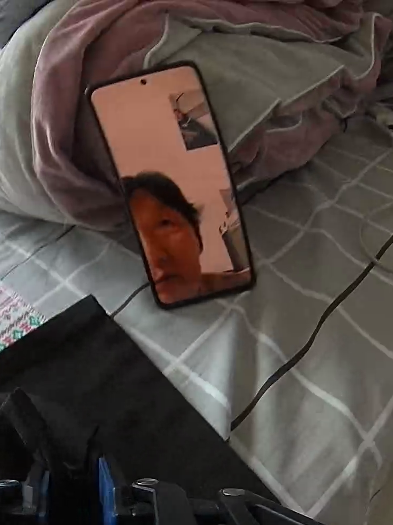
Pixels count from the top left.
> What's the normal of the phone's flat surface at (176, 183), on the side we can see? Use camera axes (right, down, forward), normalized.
(0.15, 0.29, -0.95)
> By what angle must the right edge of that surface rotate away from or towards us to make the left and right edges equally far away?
turn it 6 deg towards us
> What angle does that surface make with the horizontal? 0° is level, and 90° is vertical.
69 deg
